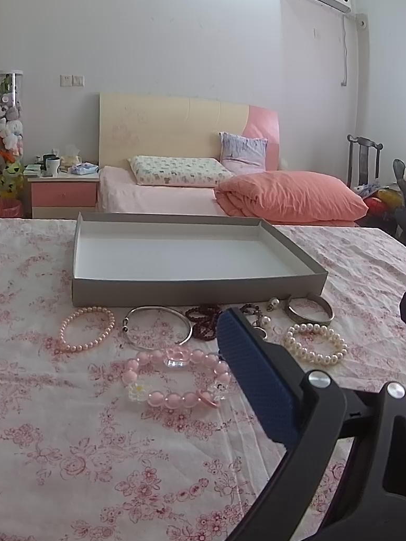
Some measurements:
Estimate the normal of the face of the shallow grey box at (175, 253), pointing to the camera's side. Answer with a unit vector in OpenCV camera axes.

(0.18, -0.85, -0.49)

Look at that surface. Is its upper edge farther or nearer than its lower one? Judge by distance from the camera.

Farther.

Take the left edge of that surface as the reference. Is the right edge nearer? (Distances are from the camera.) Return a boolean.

False

